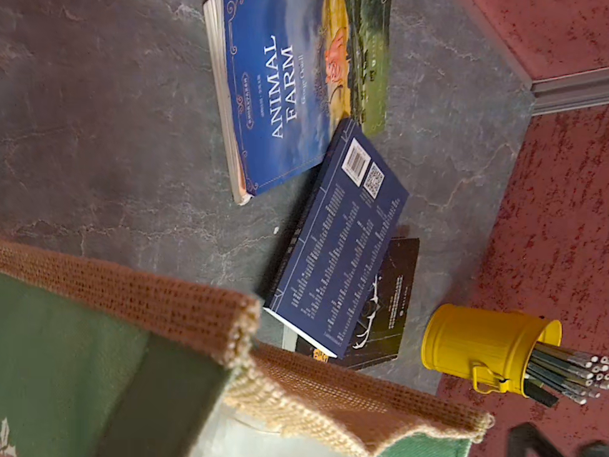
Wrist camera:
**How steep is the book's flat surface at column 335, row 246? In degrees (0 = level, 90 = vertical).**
2°

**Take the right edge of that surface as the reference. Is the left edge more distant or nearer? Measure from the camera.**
Nearer

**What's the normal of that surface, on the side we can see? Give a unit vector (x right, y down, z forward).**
x=0.78, y=0.04, z=-0.62

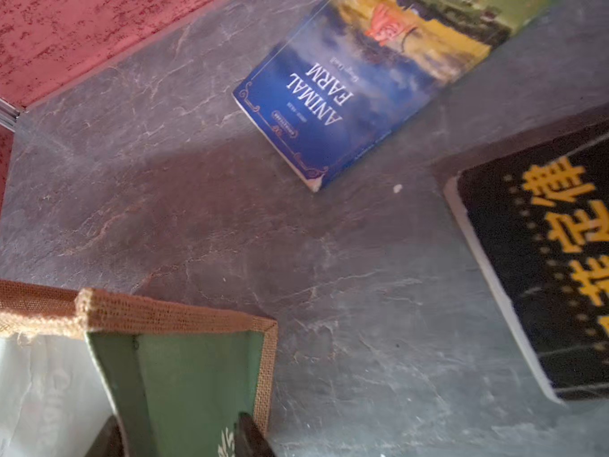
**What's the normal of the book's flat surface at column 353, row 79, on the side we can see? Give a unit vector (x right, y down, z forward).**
x=-0.13, y=-0.26, z=-0.96

